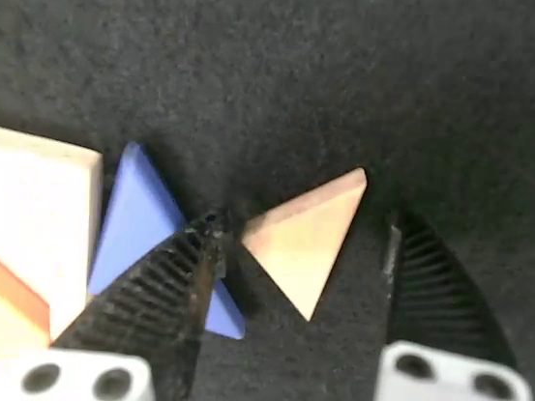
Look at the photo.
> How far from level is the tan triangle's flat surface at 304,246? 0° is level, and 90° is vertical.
2°
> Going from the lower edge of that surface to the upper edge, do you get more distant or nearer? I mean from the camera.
Nearer
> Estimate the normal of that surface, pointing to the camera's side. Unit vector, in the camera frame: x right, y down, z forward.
[-0.05, 0.59, -0.81]
